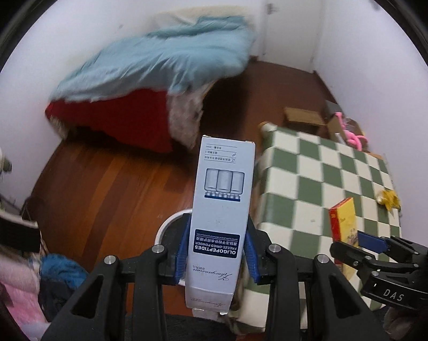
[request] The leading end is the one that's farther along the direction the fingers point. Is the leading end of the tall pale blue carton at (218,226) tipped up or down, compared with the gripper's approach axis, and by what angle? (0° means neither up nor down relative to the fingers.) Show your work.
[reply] Ends: upper (229,138); lower (205,312)
Axis, lower to upper (right, down, forward): x=0.13, y=-0.98, z=0.12
Fingers: x=0.00, y=-0.24, z=0.97
Result: up by 69°
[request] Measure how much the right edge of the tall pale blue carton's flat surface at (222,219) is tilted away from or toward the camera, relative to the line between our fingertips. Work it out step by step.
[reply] Normal (right, down, forward): x=-0.14, y=-0.16, z=-0.98
Line between the fingertips: x=1.00, y=0.01, z=0.00
Result: toward by 8°
